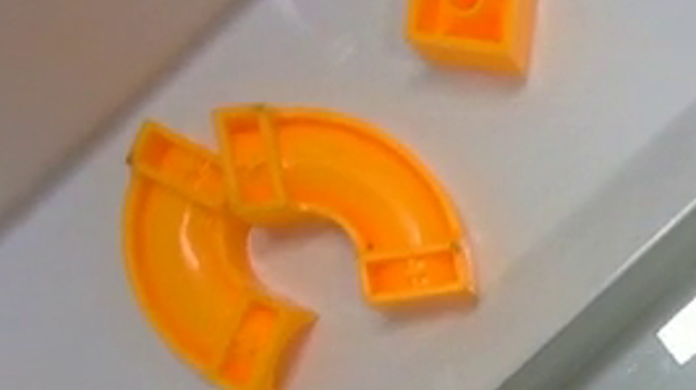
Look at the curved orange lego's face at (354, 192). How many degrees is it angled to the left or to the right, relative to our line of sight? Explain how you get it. Normal (right, down, forward): x=-0.19, y=-0.24, z=-0.95
Result: To the left by 11°
